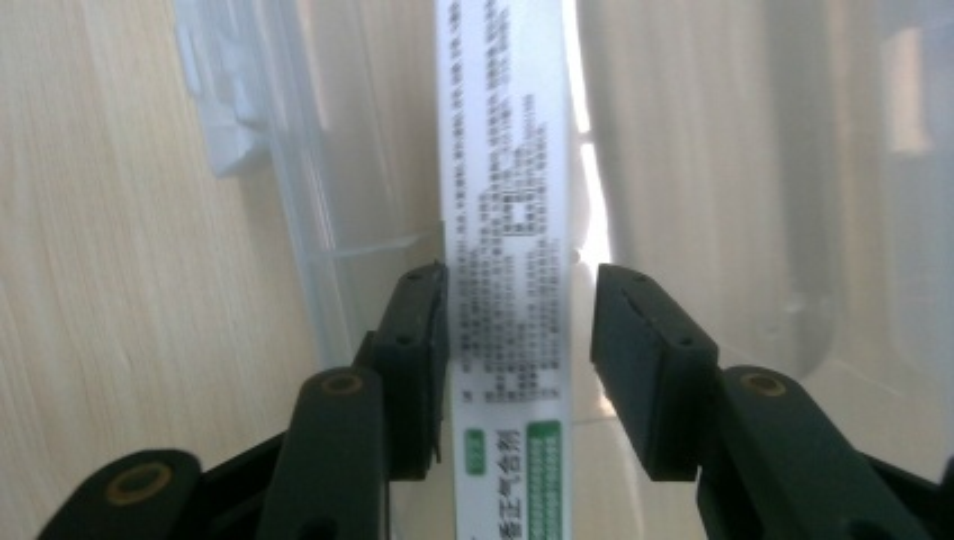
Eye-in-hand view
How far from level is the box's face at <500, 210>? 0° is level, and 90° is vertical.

2 degrees

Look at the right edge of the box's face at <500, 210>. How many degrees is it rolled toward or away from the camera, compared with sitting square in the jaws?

1 degree toward

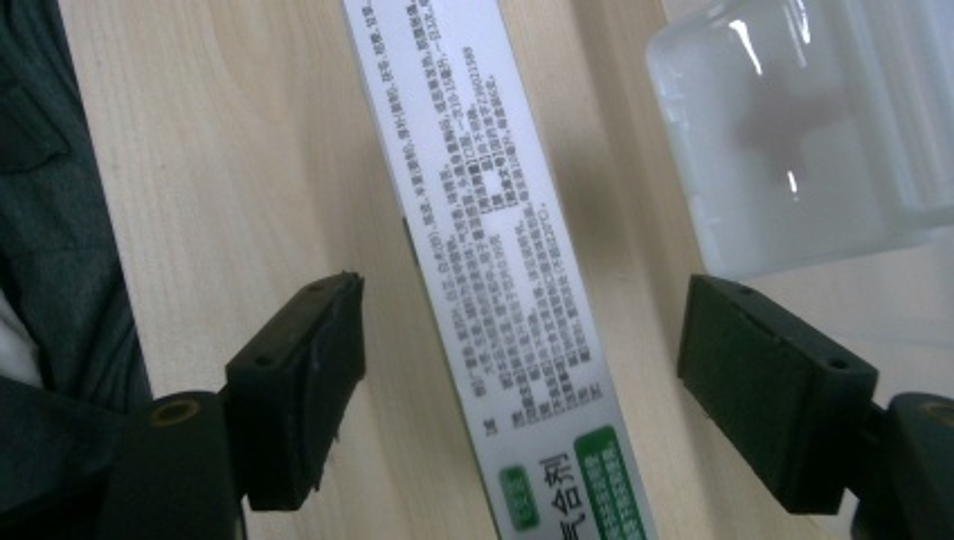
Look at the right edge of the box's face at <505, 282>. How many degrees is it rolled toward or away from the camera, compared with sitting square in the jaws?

5 degrees away

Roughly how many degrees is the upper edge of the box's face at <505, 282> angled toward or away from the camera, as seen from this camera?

1 degree toward

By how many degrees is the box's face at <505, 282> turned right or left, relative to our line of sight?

8 degrees right

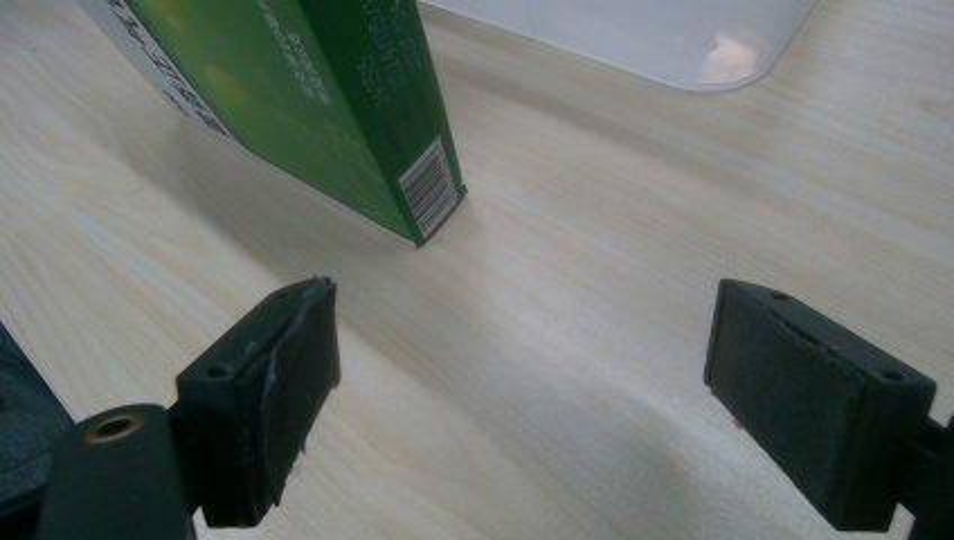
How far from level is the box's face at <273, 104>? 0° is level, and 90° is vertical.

90 degrees

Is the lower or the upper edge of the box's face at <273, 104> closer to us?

upper

